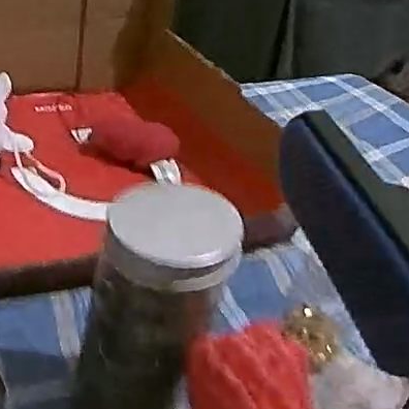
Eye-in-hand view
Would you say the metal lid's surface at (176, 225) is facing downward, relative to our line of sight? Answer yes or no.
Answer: No
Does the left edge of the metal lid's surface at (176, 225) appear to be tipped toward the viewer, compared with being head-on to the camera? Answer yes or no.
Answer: Yes
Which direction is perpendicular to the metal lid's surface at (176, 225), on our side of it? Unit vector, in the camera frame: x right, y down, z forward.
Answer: [0.16, -0.80, -0.58]
